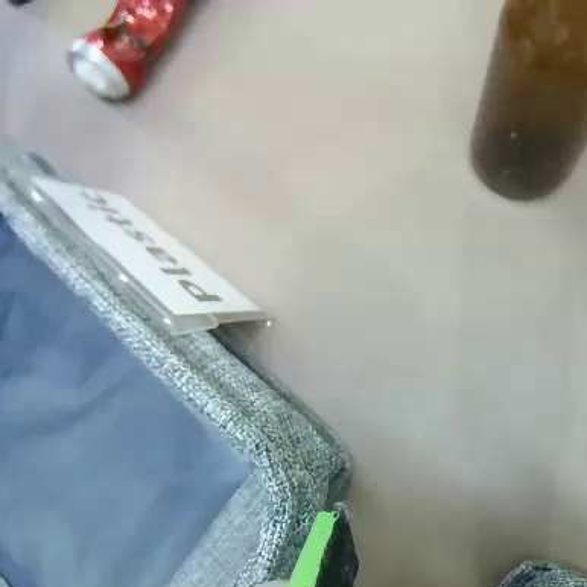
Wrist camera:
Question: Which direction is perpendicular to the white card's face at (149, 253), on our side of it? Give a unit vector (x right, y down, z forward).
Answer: (0.54, -0.82, -0.20)

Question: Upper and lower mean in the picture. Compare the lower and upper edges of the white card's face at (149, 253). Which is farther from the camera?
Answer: upper

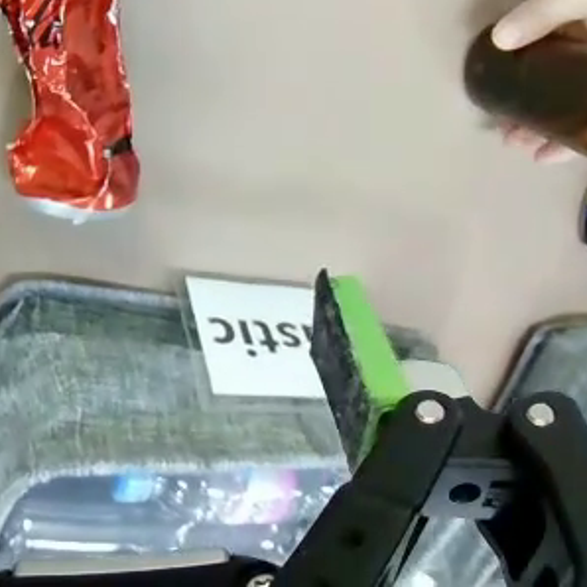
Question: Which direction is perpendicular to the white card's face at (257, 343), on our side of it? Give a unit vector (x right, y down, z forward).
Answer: (0.43, -0.69, -0.58)

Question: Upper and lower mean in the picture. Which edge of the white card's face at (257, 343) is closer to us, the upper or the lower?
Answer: lower

